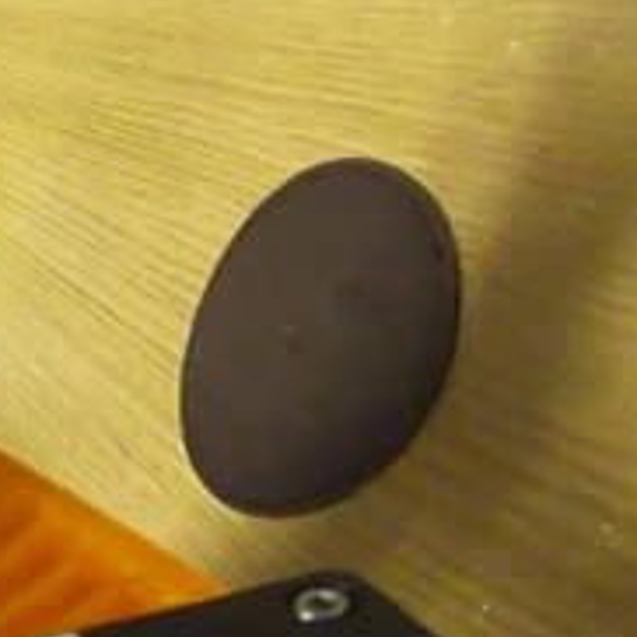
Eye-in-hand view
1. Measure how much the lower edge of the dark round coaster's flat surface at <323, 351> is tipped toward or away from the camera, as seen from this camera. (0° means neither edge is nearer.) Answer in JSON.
{"direction": "toward", "degrees": 2}
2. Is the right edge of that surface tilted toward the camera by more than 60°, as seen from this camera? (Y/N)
N
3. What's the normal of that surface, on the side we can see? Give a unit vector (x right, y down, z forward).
x=-0.73, y=-0.04, z=-0.68
